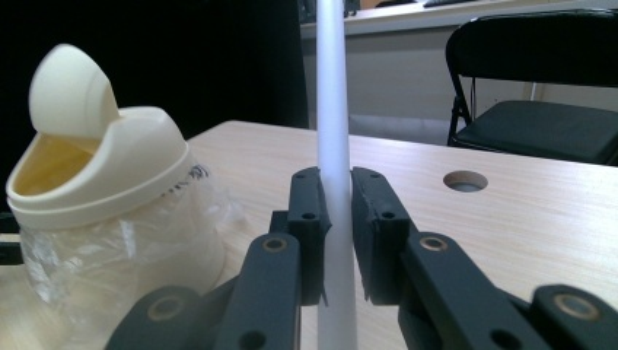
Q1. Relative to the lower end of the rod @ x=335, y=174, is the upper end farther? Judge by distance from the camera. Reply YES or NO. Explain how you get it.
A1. Ends: upper x=327, y=0; lower x=342, y=349
Axis, lower to upper (right, down, forward): [-0.02, -0.95, 0.30]
Result: YES

